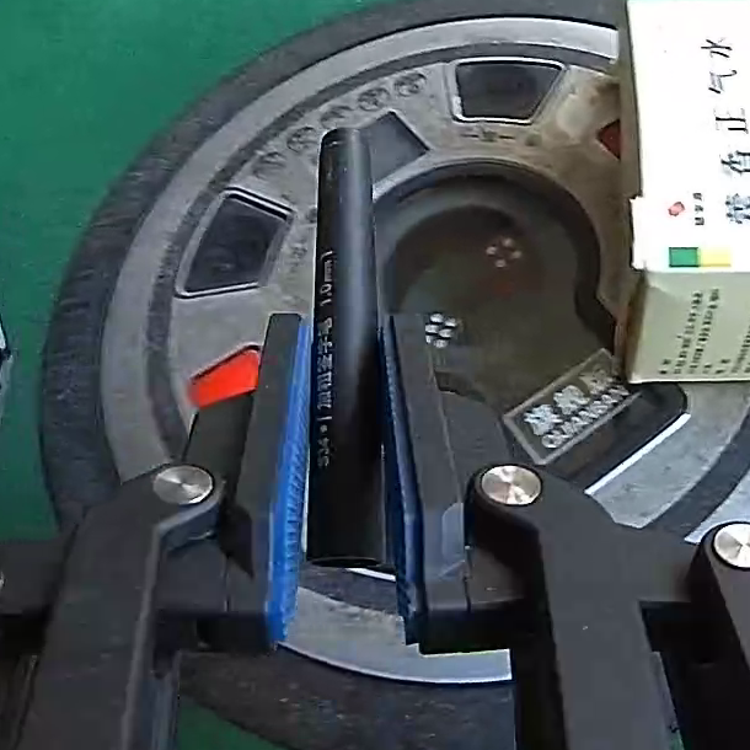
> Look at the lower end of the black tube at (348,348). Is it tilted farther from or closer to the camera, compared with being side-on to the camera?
closer
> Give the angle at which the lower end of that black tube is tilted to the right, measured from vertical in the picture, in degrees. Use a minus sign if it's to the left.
-1
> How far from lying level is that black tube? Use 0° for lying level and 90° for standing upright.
4 degrees
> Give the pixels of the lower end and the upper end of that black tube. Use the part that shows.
(343,566) and (351,128)
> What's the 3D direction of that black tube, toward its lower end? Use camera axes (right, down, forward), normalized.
x=0.01, y=0.86, z=-0.51
